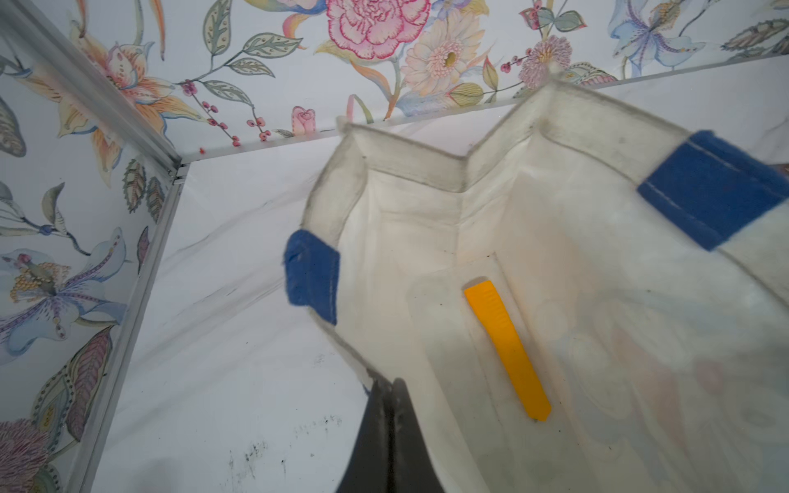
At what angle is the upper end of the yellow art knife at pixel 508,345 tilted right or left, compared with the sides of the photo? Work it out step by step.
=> Ends: upper 477,283; lower 545,421
Result: 26° left.
